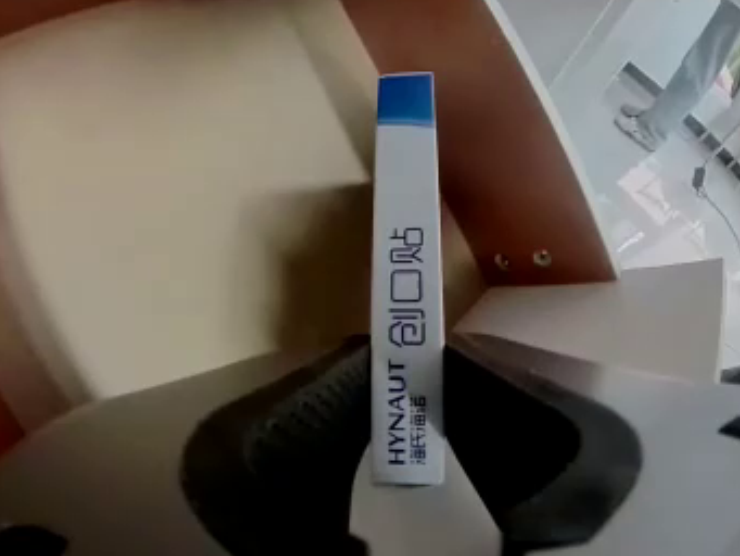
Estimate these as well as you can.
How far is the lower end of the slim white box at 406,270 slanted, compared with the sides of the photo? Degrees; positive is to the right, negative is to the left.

1

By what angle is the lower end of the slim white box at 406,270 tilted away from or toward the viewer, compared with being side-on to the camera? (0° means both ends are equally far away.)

7 deg toward

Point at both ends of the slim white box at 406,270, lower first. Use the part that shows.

410,487 and 404,72

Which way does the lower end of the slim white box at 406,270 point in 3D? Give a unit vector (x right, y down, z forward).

[-0.01, 1.00, -0.06]

